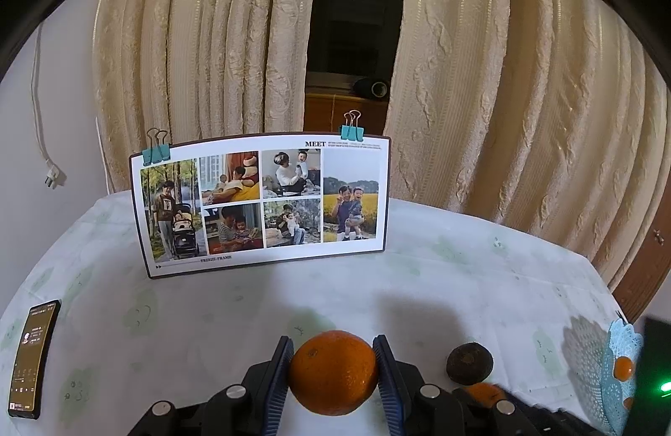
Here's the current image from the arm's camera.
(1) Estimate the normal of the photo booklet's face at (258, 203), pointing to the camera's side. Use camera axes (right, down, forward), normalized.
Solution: (0.30, 0.22, -0.93)
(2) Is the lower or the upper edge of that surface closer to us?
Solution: The upper edge.
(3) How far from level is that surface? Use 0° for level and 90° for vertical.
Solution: 72°.
